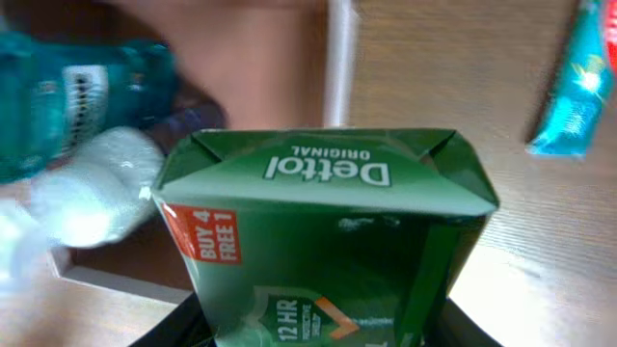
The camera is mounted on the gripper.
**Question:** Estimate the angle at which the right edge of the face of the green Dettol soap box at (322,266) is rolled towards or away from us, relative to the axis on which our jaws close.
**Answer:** 4° towards

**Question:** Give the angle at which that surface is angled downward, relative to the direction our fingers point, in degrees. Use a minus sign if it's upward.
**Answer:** 10

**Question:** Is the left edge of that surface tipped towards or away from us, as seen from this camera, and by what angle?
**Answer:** 4° away

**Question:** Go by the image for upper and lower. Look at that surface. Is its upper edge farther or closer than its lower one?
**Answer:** closer

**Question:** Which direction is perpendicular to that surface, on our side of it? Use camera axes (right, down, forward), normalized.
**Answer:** x=-0.08, y=0.56, z=-0.82

